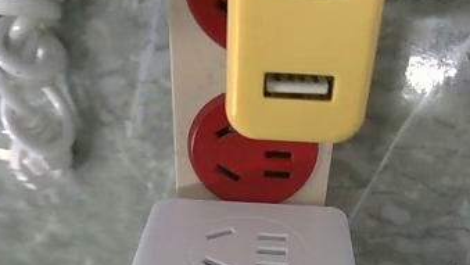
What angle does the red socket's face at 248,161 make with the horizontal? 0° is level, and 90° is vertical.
35 degrees.
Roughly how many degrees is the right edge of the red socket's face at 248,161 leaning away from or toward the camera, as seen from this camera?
4 degrees toward.
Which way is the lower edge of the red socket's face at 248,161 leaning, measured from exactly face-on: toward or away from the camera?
Away.
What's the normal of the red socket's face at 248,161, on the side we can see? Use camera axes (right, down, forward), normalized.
(-0.08, 0.43, -0.90)
